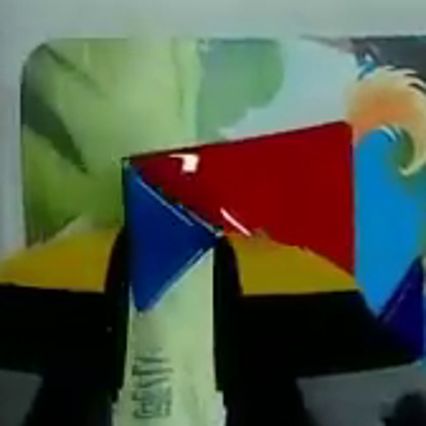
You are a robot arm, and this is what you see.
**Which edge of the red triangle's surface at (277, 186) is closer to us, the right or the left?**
Left.

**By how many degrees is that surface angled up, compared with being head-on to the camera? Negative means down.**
-15

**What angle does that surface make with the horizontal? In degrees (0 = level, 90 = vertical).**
2 deg.

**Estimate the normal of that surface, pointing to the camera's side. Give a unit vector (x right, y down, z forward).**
(0.31, 0.29, -0.91)

